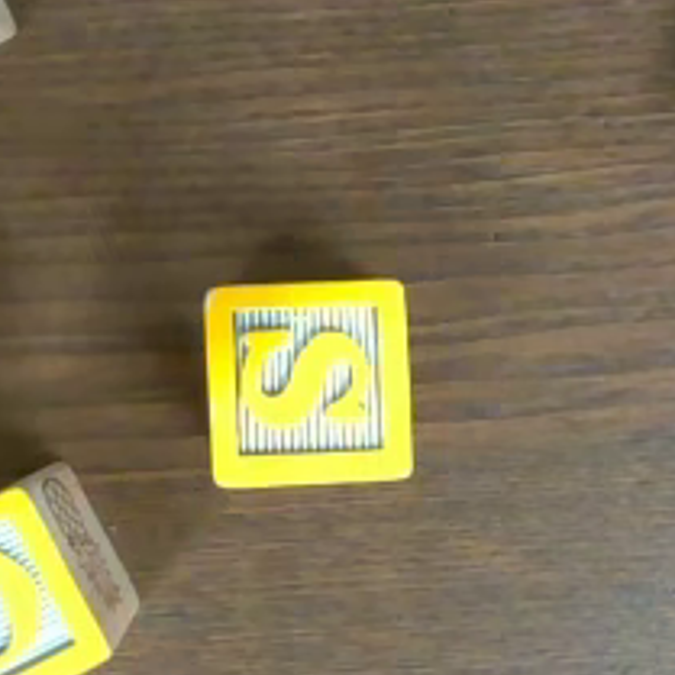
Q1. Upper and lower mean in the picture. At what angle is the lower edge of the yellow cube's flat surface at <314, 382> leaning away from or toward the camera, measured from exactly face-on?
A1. 3 degrees away

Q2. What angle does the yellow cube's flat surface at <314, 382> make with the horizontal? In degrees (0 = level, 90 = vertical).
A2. 1 degree

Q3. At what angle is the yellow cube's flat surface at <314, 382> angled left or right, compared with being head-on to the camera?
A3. 1 degree right

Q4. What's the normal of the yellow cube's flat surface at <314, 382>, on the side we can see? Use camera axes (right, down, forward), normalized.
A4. (0.04, 0.01, -1.00)

